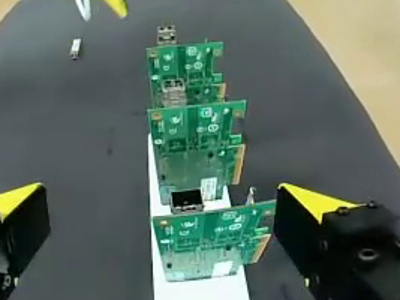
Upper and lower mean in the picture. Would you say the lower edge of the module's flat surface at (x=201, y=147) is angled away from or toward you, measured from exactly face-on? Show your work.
Normal (right, down, forward): x=0.13, y=0.76, z=-0.64
Result: away from me

